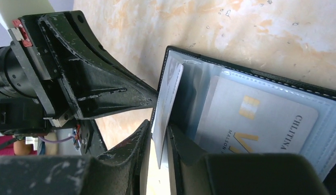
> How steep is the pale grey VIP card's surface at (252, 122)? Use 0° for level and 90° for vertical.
4 degrees.
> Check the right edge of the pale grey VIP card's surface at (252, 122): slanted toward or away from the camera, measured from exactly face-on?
Toward.
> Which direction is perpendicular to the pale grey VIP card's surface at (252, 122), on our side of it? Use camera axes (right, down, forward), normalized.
(-0.72, 0.04, -0.70)
